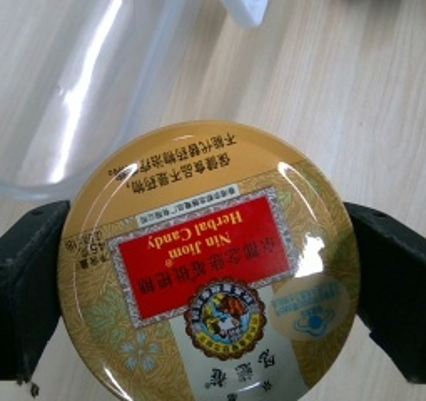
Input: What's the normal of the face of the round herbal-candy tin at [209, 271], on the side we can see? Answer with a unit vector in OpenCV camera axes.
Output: x=0.15, y=-0.07, z=-0.99
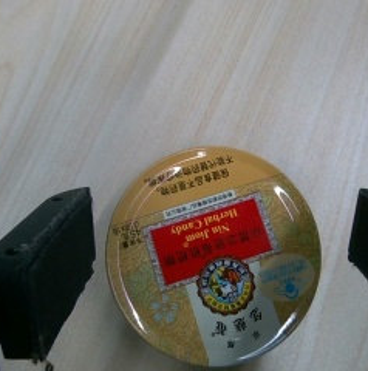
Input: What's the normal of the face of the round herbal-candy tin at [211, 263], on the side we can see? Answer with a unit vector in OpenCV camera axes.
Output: x=0.02, y=-0.20, z=-0.98
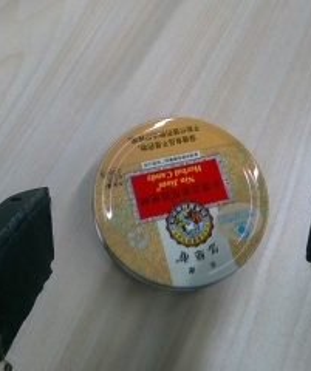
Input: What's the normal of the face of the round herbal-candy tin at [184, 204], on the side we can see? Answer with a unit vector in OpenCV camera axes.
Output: x=0.08, y=-0.32, z=-0.94
